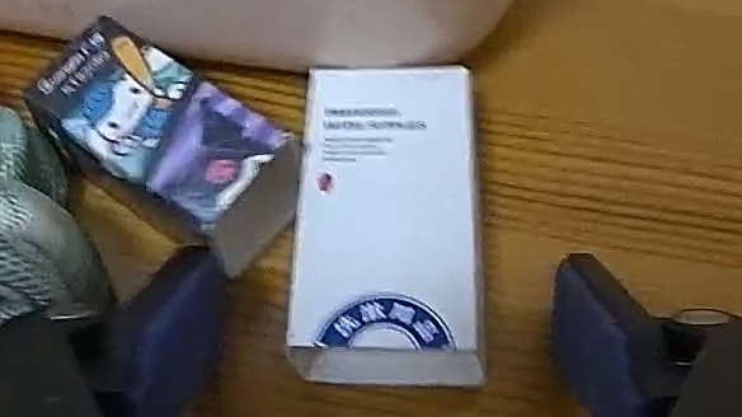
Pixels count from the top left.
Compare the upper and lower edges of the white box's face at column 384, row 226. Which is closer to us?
lower
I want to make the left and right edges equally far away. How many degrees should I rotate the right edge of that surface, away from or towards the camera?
0 degrees
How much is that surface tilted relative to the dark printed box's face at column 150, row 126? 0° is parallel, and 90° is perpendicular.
2 degrees
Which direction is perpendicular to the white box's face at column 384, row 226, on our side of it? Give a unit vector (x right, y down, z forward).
x=-0.02, y=-0.52, z=-0.85
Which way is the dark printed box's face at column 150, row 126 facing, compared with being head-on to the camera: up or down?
up
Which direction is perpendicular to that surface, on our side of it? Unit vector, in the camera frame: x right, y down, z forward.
x=0.00, y=-0.50, z=-0.87
